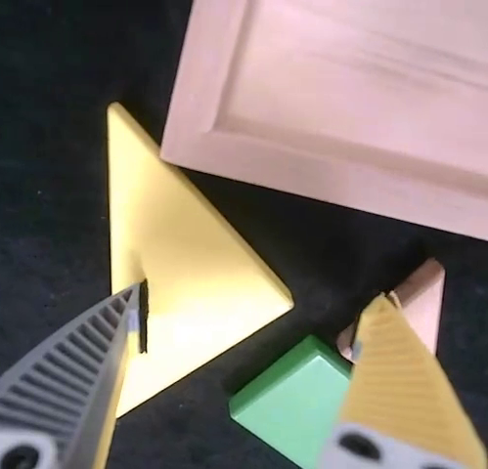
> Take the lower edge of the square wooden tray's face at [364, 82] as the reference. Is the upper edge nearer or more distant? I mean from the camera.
nearer
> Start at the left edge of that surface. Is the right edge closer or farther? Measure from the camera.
farther
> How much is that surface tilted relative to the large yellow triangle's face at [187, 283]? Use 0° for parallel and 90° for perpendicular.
2 degrees
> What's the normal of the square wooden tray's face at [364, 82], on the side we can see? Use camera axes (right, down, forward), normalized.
(0.14, 0.44, -0.89)
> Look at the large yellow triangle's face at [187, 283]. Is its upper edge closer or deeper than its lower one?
closer
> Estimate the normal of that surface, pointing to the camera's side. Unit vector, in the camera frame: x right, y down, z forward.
(0.10, 0.42, -0.90)
